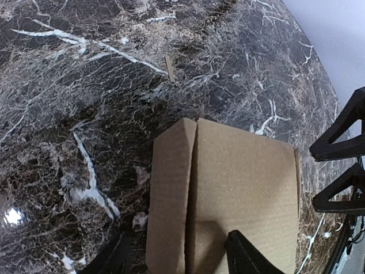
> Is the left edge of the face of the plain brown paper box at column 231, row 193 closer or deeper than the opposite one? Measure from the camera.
Closer
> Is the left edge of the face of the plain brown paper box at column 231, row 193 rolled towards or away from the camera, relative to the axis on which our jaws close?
Towards the camera
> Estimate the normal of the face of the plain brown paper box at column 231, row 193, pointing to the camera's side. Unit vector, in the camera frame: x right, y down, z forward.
x=0.47, y=-0.26, z=-0.85
